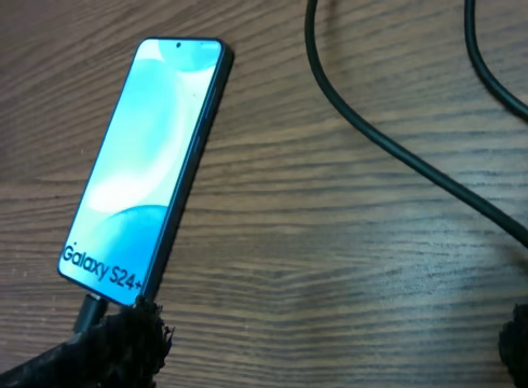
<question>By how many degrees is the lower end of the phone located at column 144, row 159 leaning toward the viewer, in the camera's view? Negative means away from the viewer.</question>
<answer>5</answer>
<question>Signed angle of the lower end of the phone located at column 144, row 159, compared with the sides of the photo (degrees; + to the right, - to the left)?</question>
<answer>-18</answer>
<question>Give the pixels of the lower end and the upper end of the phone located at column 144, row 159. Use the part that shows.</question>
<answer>column 99, row 301 and column 188, row 24</answer>
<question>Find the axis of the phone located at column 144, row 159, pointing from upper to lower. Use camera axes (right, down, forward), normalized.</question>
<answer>[-0.25, 0.96, -0.08]</answer>
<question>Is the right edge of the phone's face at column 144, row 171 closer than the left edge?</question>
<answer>yes</answer>
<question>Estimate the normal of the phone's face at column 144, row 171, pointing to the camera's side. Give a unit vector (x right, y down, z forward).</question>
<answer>[-0.54, -0.21, -0.81]</answer>
